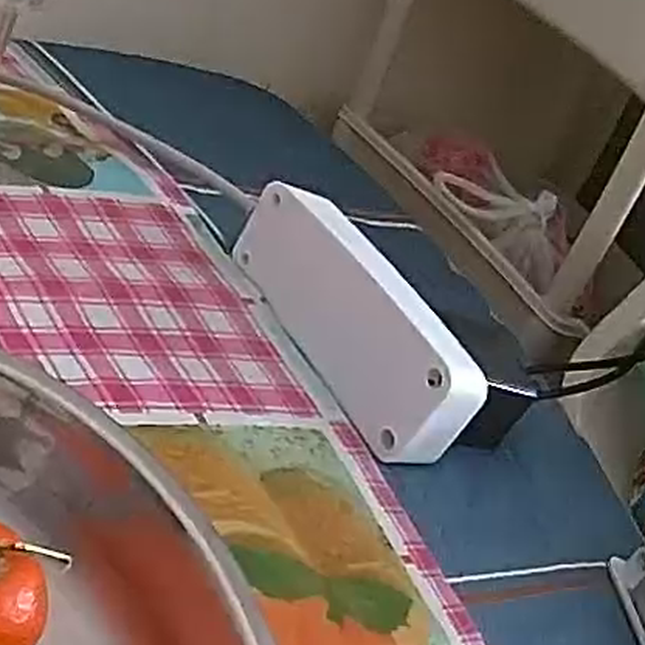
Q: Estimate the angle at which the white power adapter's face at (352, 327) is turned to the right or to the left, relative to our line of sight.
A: 37 degrees to the left.
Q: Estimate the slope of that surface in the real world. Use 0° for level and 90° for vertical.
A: 82 degrees.
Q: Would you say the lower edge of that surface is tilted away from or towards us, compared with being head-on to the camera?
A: Towards us.
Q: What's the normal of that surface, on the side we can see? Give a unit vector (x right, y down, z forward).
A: x=-0.62, y=-0.11, z=-0.78
